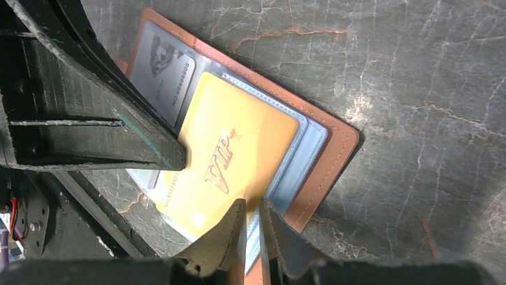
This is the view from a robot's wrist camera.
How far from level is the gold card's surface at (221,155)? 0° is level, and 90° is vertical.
8°
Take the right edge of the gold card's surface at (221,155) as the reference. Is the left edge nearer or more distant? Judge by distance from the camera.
more distant
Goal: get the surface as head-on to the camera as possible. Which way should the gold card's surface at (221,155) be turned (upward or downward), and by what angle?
turn it 7° upward
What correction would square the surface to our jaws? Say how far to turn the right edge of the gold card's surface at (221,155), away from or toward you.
turn it 26° away from me
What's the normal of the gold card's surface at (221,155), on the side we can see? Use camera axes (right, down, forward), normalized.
(-0.46, 0.06, -0.89)
